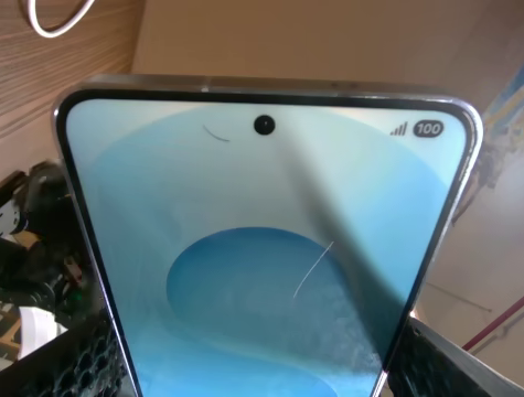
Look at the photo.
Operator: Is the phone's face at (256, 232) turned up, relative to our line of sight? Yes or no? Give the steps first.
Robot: Normal (right, down, forward): x=-0.01, y=0.47, z=-0.88
Result: No.
